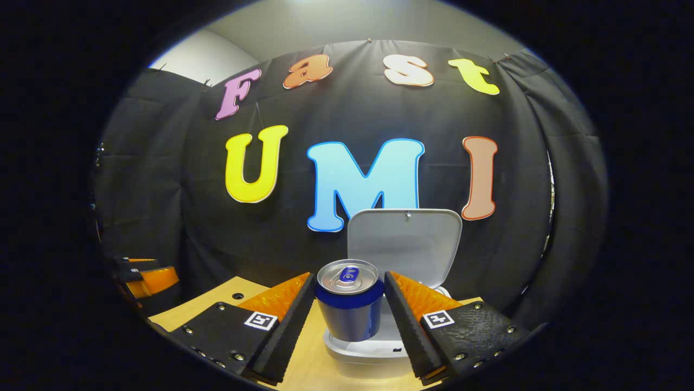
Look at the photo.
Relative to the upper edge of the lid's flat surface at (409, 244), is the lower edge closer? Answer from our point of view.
no
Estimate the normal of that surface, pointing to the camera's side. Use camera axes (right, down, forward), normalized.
(-0.21, 0.23, -0.95)
